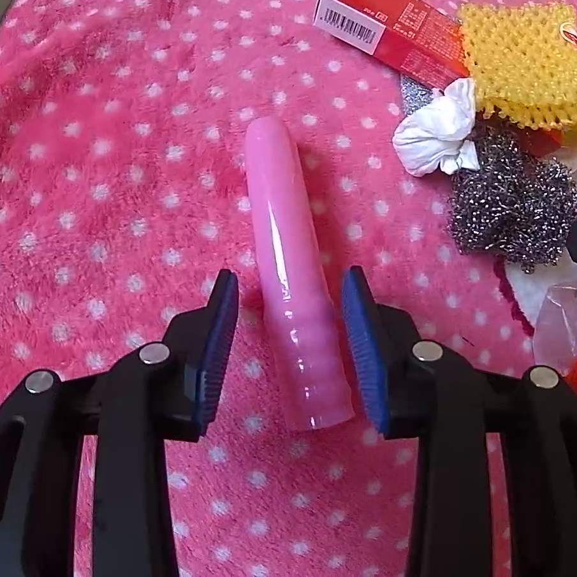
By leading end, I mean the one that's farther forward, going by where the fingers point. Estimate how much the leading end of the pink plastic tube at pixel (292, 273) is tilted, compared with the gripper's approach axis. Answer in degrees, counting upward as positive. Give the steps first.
Ends: upper (263, 117); lower (322, 428)
Axis, lower to upper (right, down, forward): (-0.18, -0.97, 0.16)
Fingers: (0.00, -0.51, 0.86)
Result: 50
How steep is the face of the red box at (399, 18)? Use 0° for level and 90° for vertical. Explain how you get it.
Normal (right, down, forward): (0.18, -0.16, -0.97)
Up: (0.22, -0.15, -0.97)
Result: 2 deg
